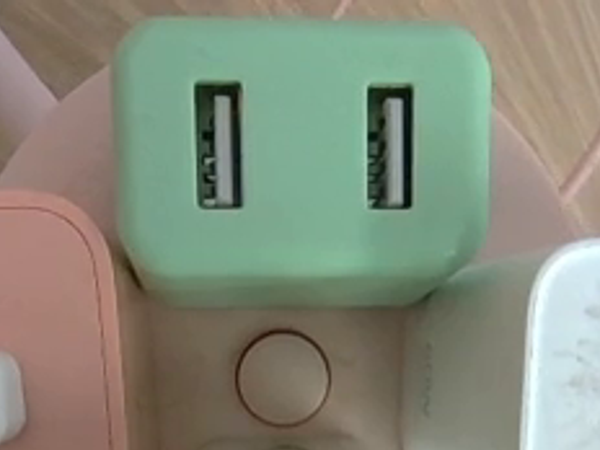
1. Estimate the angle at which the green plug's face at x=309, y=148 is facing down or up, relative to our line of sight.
Up by 7 degrees.
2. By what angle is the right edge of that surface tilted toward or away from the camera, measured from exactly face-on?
Away from the camera by 5 degrees.
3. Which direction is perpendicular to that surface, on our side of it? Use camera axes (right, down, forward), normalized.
[0.08, -0.06, -1.00]
